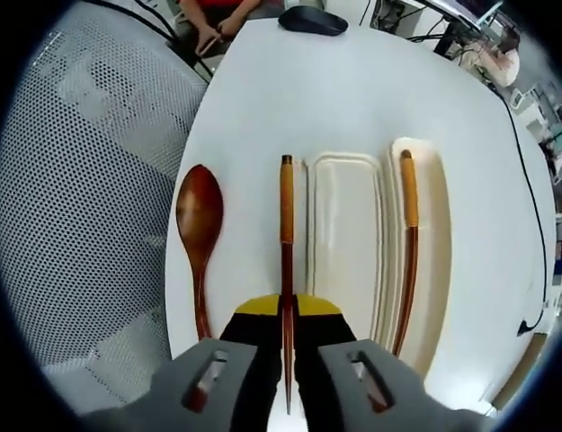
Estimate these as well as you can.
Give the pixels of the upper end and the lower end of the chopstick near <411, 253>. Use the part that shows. <403, 150> and <394, 355>
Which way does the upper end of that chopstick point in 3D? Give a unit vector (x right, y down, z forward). x=0.07, y=-0.99, z=0.15
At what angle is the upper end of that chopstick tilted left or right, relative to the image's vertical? 3° right
